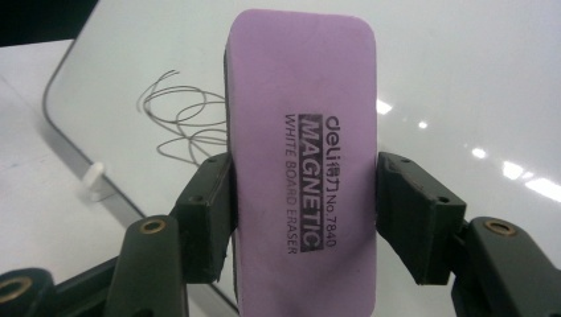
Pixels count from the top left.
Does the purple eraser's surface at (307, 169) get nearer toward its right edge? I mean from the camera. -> no
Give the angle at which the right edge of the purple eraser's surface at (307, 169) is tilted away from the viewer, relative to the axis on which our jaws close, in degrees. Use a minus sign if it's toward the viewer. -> 8
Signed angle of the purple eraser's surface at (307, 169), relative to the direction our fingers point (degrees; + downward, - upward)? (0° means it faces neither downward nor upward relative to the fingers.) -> -18
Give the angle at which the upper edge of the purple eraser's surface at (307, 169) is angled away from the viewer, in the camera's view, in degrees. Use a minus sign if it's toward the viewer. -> -3
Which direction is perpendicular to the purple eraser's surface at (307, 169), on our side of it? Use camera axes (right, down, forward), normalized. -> (0.15, 0.01, -0.99)
